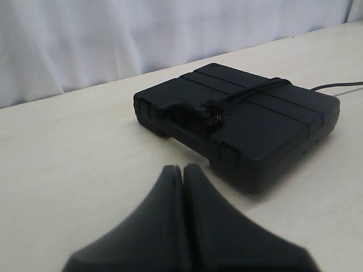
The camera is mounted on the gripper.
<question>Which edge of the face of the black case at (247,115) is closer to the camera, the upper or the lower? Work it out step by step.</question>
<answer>Normal (right, down, forward): [-0.08, -0.81, -0.58]
Result: lower</answer>
